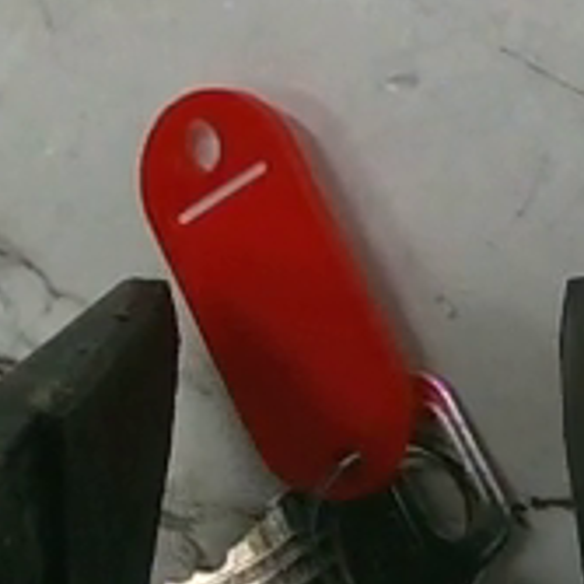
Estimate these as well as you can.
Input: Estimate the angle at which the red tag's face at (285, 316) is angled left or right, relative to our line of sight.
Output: left by 17°
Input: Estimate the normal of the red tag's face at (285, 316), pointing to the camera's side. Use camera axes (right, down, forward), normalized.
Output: (-0.28, 0.09, -0.96)
